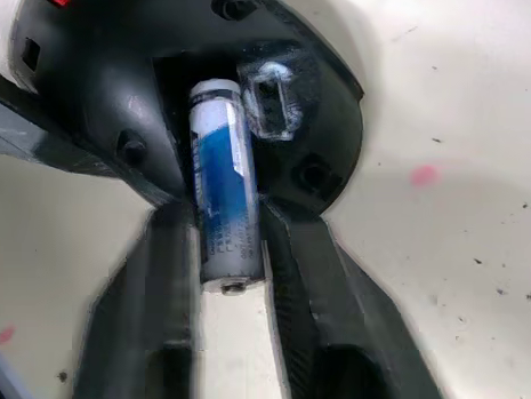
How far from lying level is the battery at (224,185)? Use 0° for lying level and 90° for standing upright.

22°.

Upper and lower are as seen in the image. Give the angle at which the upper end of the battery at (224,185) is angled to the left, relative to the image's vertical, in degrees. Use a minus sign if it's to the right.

6

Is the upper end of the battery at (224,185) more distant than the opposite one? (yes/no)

Yes.

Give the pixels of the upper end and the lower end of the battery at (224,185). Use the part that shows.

(214,79) and (234,292)

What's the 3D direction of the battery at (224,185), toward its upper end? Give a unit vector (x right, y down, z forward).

(-0.12, -0.90, 0.41)

